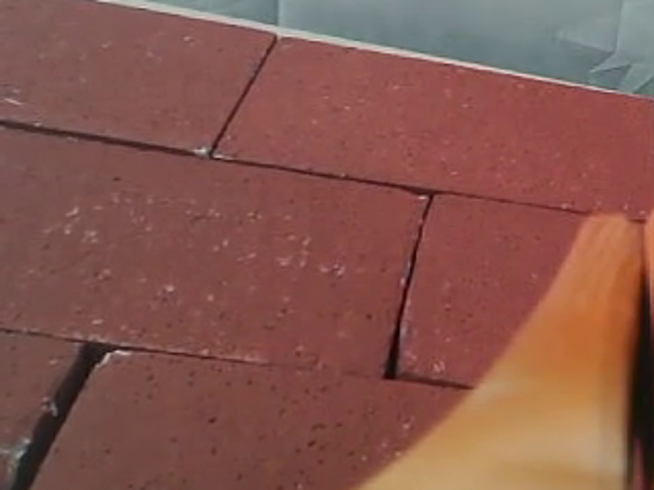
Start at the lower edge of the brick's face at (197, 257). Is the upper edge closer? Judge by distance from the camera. No
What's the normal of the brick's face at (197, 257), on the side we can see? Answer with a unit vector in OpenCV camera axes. (0.04, -0.71, -0.71)
